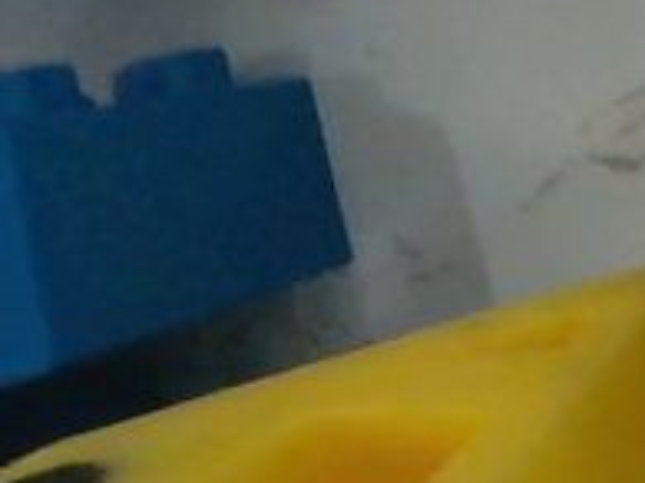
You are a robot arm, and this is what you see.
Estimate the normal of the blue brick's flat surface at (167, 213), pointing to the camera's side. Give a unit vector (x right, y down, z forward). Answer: x=0.73, y=-0.18, z=-0.66
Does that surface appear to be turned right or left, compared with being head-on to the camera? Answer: right
